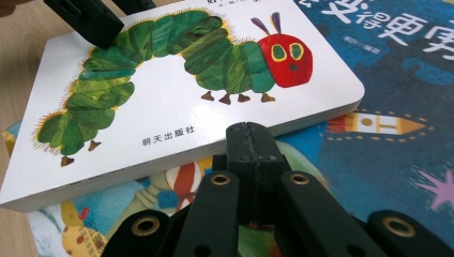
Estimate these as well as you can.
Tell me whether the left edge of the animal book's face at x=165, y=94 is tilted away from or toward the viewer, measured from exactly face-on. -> away
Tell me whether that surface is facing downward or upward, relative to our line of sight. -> up
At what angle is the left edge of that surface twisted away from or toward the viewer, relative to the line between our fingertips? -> away by 8°
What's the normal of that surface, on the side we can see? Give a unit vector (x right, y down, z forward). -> [-0.13, -0.53, -0.84]
